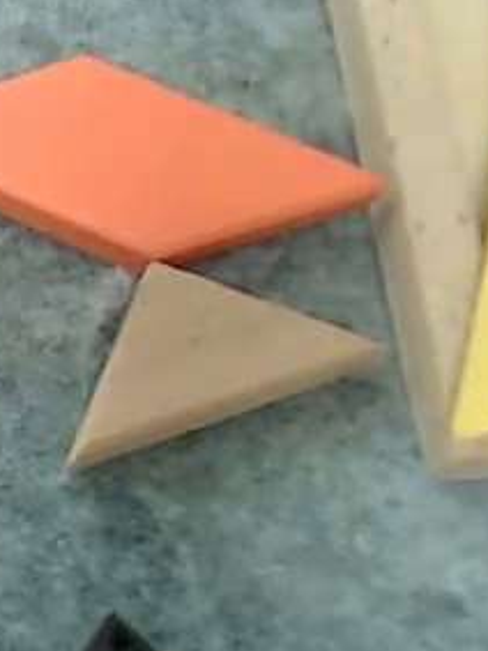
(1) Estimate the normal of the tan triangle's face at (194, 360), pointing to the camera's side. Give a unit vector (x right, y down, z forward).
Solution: x=0.31, y=-0.34, z=-0.89
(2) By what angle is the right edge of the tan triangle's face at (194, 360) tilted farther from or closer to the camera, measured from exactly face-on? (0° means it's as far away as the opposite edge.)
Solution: Farther from the camera by 17°.
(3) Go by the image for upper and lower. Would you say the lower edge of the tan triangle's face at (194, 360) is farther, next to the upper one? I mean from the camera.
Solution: No.
